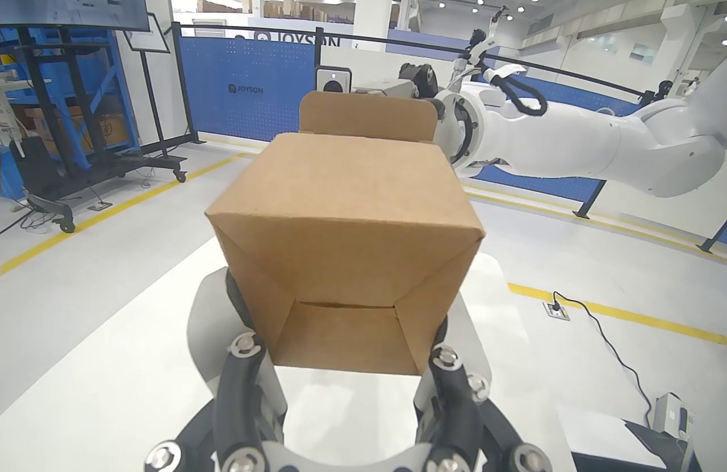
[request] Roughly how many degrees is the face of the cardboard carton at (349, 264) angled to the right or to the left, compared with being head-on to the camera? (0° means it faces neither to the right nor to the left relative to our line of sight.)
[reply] Left by 4 degrees
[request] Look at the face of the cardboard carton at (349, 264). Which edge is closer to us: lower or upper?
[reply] Upper
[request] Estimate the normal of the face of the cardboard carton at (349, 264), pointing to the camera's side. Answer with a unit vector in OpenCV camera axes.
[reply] [-0.02, 0.52, -0.85]
